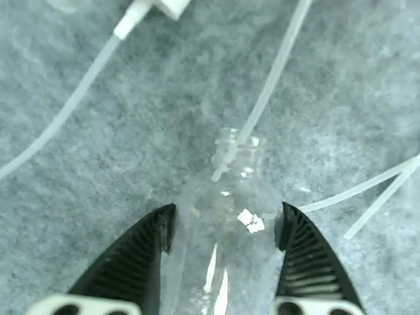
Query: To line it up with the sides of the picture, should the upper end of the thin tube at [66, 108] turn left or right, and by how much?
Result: Turn it left by 38 deg.
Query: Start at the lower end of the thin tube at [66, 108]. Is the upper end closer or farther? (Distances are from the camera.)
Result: Closer.
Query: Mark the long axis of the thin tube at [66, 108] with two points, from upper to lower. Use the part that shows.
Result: [119, 40] and [8, 183]
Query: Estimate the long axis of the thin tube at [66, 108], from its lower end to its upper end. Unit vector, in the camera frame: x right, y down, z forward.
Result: (0.67, -0.72, -0.19)
